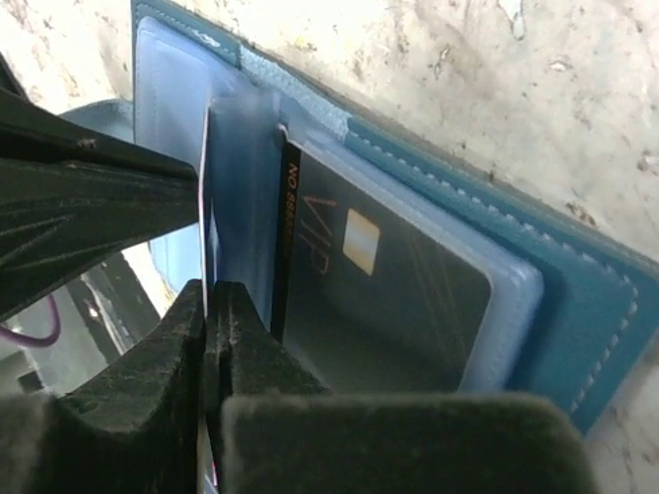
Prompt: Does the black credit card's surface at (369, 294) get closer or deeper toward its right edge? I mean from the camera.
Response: Closer.

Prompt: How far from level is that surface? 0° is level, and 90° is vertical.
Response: 1 deg.

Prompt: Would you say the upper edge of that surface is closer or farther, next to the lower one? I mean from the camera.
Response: Closer.

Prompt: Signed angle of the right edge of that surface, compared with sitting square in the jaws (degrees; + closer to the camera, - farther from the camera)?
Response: 58

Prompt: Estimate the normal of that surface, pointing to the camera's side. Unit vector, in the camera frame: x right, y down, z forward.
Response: x=-0.76, y=0.30, z=-0.57

